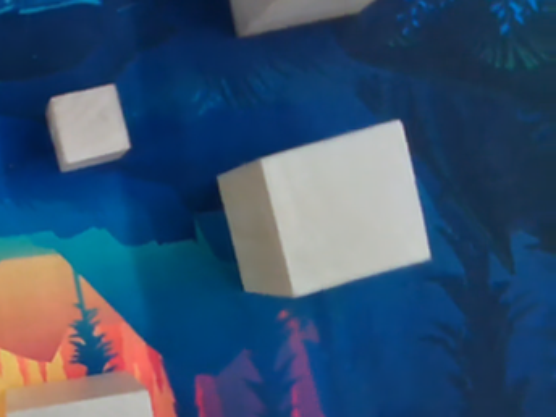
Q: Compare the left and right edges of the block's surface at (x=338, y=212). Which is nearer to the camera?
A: left
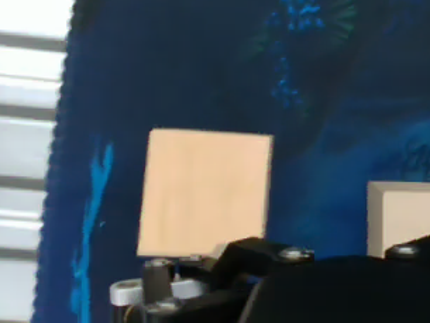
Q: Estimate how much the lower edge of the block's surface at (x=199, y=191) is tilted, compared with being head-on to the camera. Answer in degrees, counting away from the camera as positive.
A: 6
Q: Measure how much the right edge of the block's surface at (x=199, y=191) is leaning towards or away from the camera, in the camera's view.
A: 8° towards
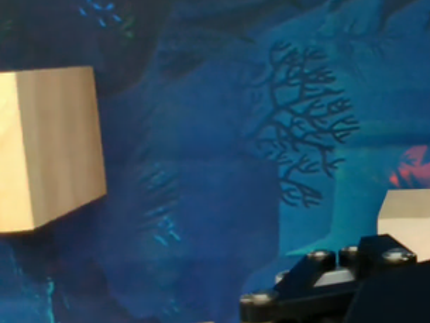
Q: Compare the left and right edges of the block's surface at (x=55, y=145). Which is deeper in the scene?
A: right
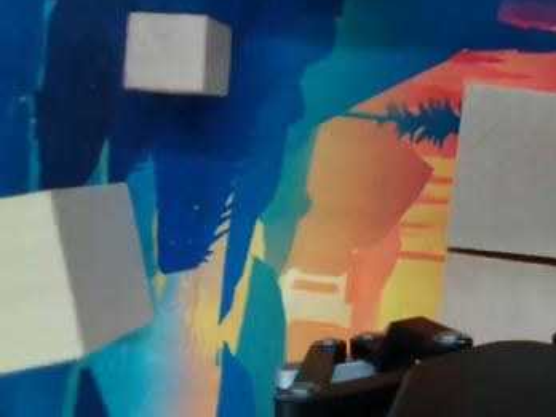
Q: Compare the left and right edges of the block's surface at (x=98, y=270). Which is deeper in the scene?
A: right
